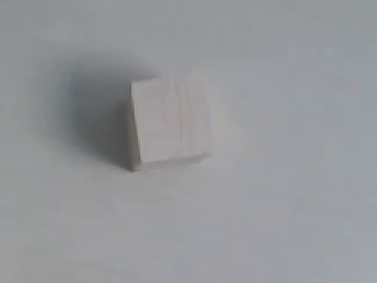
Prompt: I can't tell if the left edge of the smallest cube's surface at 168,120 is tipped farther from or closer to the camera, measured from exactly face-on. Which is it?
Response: closer to the camera

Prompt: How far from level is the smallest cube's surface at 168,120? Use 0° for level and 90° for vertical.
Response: 1°

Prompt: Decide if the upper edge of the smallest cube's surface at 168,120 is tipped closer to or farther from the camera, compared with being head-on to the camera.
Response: farther from the camera

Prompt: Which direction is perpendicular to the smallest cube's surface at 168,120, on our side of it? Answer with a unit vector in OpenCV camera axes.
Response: (0.21, -0.21, -0.95)

